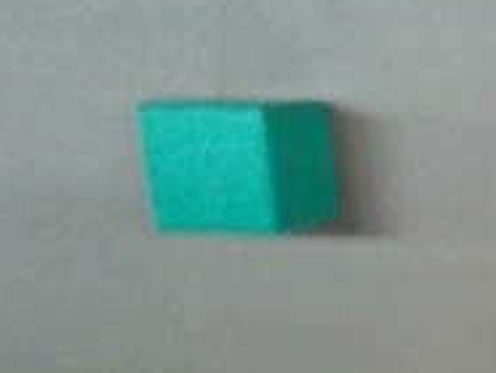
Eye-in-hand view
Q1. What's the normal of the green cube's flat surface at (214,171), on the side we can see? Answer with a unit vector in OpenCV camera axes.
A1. [-0.50, 0.09, -0.86]

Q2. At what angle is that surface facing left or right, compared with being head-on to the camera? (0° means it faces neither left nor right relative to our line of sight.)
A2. Left by 31 degrees

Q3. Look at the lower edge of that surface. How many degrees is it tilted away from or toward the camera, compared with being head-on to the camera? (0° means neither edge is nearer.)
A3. Away by 6 degrees

